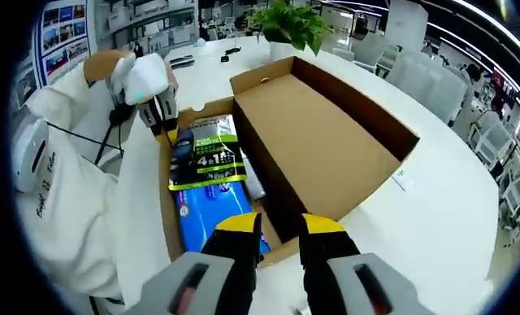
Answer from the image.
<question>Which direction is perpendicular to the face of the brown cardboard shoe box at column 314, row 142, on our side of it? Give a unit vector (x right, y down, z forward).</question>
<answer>[-0.20, -0.59, -0.78]</answer>
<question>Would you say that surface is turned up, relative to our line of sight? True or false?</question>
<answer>true</answer>
